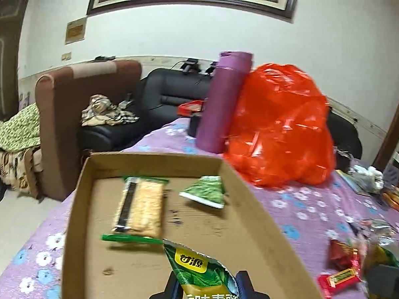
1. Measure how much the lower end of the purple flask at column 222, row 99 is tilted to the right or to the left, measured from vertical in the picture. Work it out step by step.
Ends: lower column 207, row 151; upper column 237, row 49
Result: left by 17°
